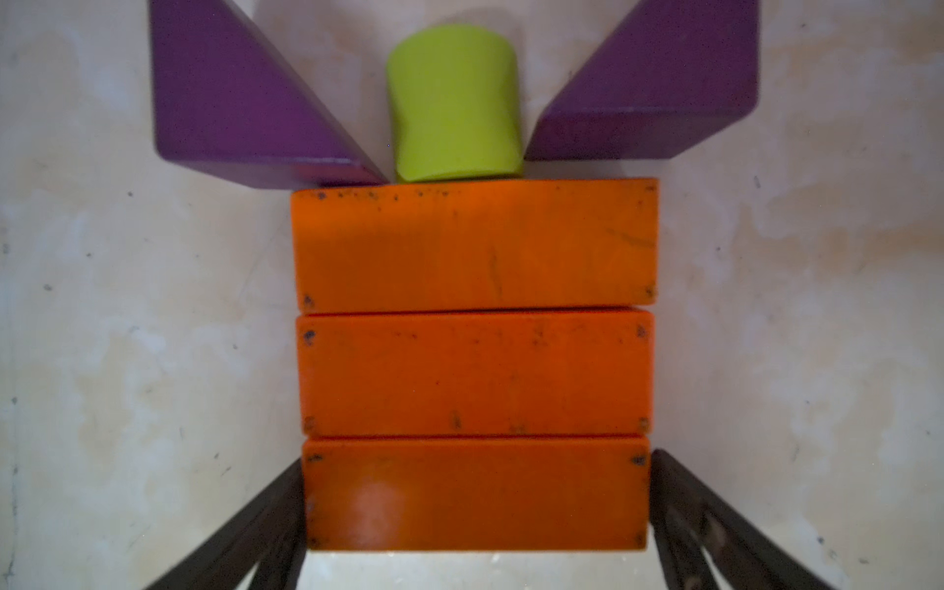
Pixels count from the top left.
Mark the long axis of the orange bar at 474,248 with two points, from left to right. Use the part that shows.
293,254 and 657,242

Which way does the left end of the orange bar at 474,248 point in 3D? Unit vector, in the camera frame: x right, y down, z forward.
(-1.00, 0.03, 0.03)

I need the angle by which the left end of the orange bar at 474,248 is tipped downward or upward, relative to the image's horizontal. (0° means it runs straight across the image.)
down by 2°

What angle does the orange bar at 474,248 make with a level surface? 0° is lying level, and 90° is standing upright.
1°

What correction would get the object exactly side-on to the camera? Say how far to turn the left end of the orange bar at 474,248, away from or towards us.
turn it towards us by 1°

